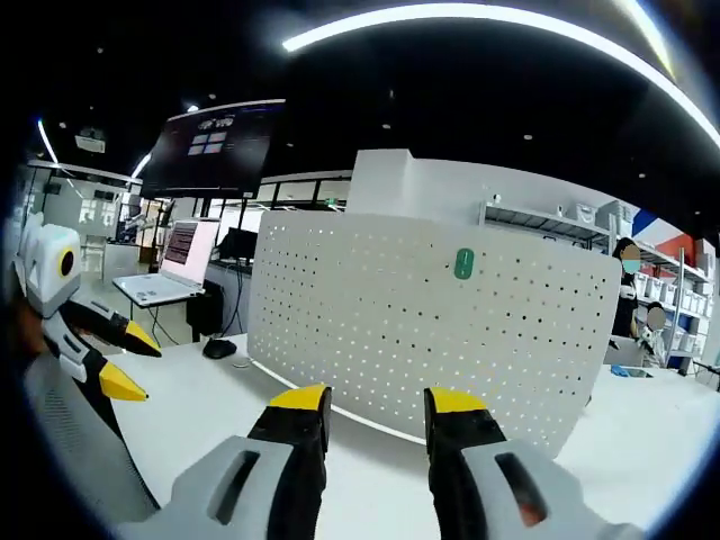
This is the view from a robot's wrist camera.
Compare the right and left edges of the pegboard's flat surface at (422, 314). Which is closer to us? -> right
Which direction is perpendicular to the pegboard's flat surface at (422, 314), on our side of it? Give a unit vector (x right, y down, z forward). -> (-0.45, -0.04, -0.89)
